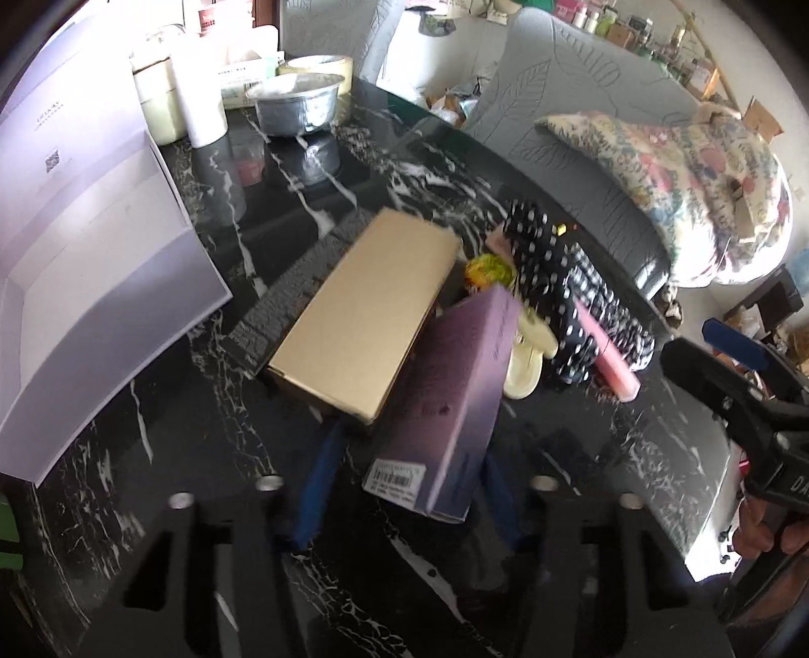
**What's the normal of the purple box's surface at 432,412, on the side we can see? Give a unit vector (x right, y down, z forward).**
[-0.79, -0.50, -0.37]

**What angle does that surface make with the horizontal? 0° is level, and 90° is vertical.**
63°

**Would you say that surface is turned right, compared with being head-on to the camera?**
No

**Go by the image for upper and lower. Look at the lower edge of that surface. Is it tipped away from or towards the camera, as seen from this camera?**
Towards

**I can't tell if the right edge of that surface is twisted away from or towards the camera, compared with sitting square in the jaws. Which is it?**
Towards

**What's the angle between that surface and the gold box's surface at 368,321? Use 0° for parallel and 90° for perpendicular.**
63°

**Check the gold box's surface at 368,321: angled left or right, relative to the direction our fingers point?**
Right

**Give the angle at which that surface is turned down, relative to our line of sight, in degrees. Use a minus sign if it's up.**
-29

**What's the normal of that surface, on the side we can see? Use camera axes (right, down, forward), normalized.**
[0.13, -0.47, -0.88]

